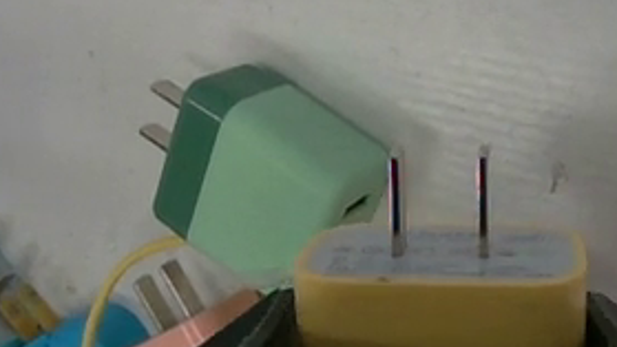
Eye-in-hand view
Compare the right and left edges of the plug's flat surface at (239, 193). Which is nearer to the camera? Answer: right
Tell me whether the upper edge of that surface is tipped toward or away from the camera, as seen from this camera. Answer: toward
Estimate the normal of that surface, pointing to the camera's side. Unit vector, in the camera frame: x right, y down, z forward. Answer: x=-0.56, y=0.27, z=-0.78
